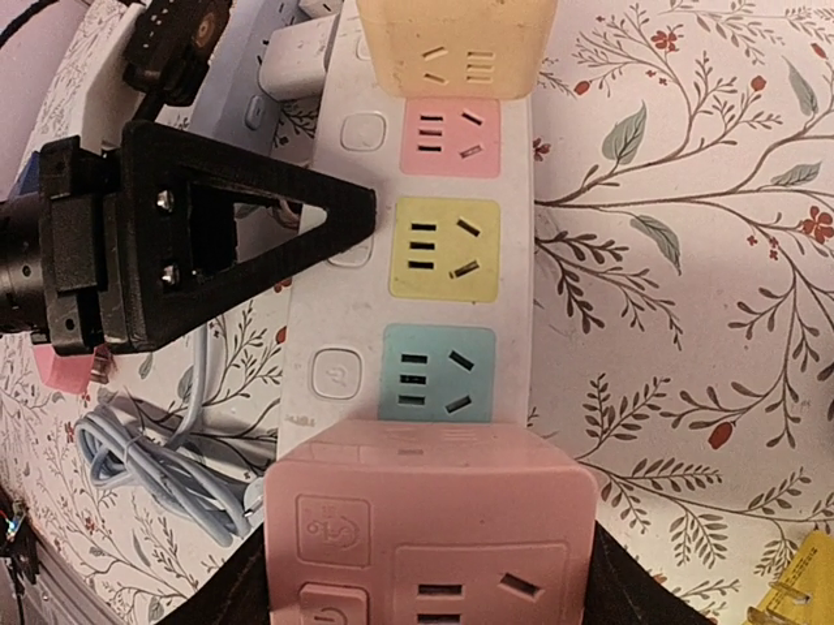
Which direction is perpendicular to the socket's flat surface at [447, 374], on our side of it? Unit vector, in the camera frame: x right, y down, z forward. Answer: (-0.14, -0.30, -0.94)
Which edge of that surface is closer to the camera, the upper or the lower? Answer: lower
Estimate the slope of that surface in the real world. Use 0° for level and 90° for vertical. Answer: 16 degrees
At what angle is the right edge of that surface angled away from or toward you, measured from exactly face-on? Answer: 4 degrees toward
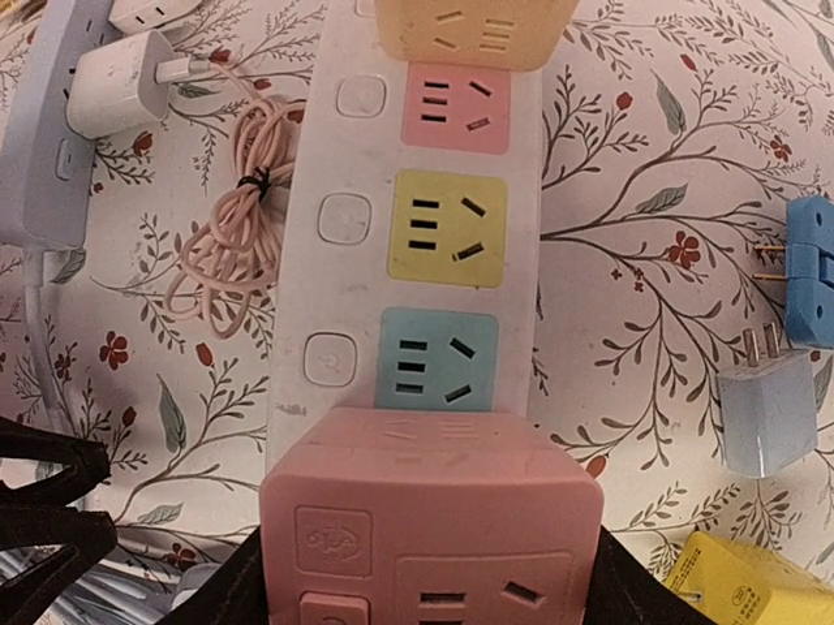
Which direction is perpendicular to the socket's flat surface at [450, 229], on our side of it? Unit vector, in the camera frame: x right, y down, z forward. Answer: (-0.02, -0.04, -1.00)
